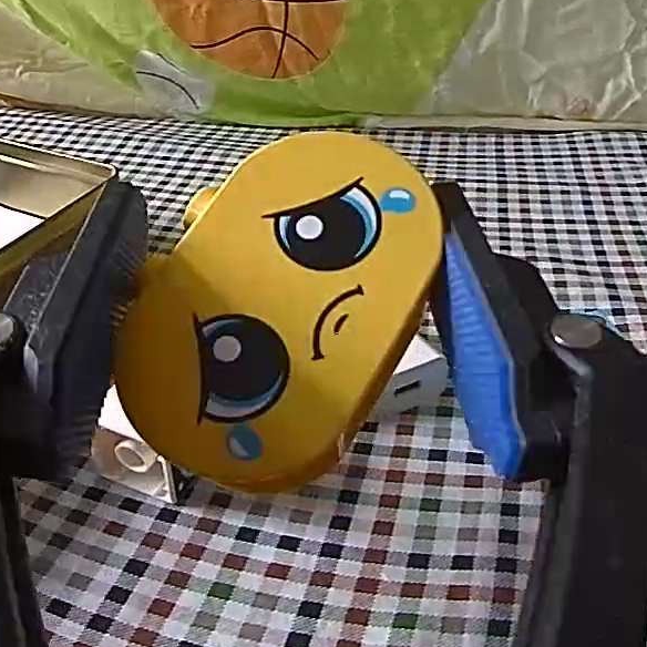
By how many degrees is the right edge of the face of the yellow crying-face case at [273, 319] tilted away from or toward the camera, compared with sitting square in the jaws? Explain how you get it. Normal (right, down, forward): (-0.02, -0.27, -0.96)
Line between the fingertips: (1.00, -0.01, 0.07)
Result: 4 deg toward the camera
